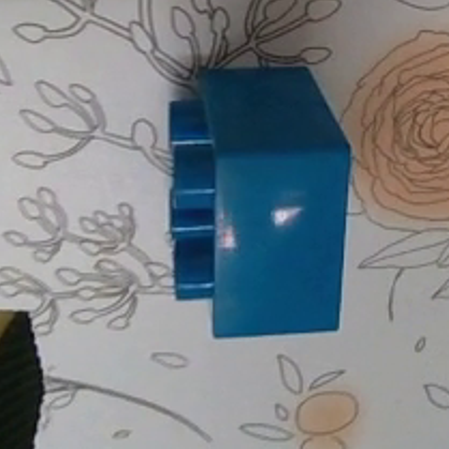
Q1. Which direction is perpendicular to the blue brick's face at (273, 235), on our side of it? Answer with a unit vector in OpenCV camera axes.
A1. (0.11, 0.52, -0.85)

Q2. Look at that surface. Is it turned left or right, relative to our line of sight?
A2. right

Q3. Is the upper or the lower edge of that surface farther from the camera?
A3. lower

